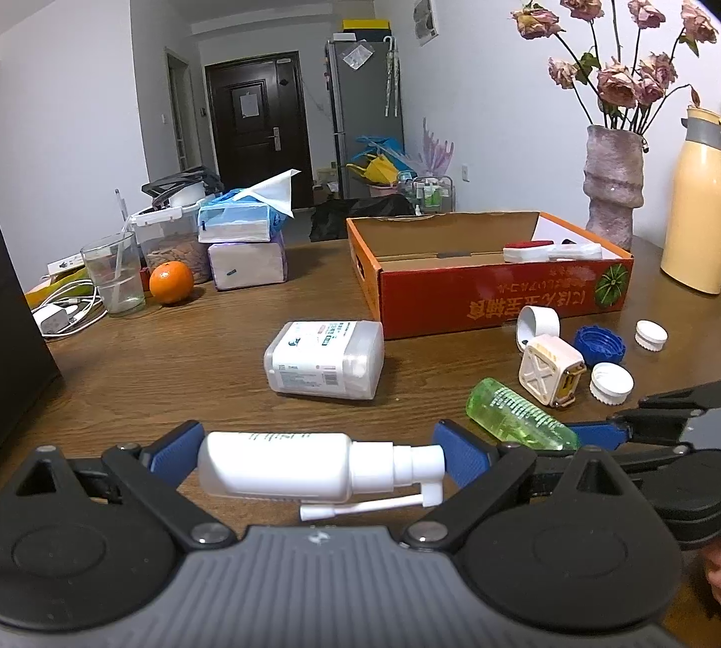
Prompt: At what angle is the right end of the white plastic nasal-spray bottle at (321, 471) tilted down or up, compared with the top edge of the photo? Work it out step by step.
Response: Ends: right (444, 474); left (198, 458)
Result: down by 4°

